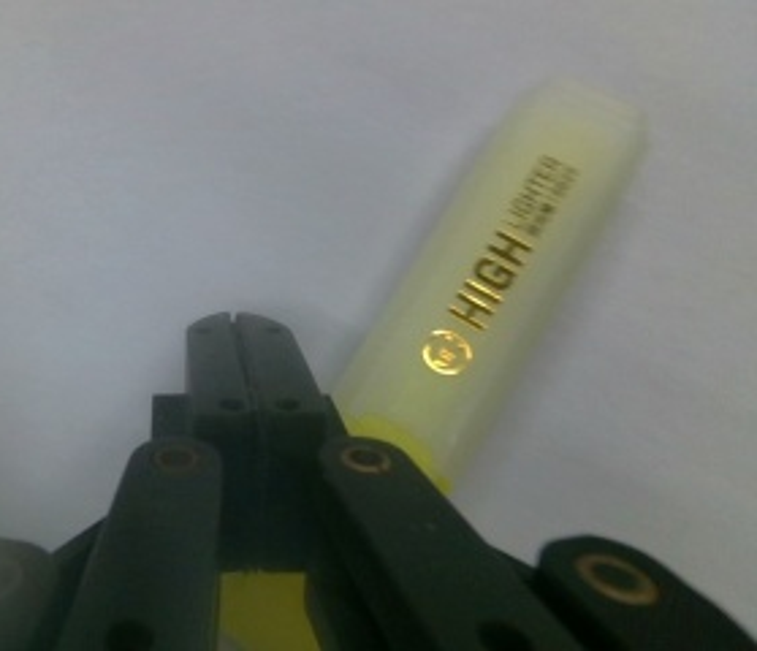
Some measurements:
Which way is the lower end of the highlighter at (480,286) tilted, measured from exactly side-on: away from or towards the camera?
Towards.
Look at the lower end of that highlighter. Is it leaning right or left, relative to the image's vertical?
Left.
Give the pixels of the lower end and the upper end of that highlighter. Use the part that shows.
(380,451) and (599,89)
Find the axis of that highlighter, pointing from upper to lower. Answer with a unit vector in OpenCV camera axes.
[-0.49, 0.81, -0.33]
